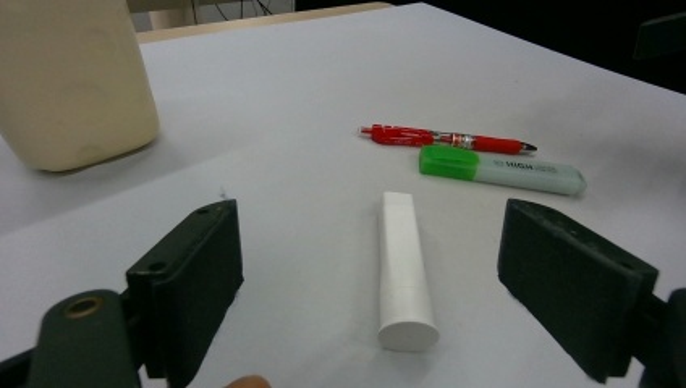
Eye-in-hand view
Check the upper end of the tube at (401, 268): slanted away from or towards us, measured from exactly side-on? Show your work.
Ends: upper (395, 192); lower (408, 352)
Axis, lower to upper (right, down, forward): [0.06, -0.65, 0.76]
Result: away from us
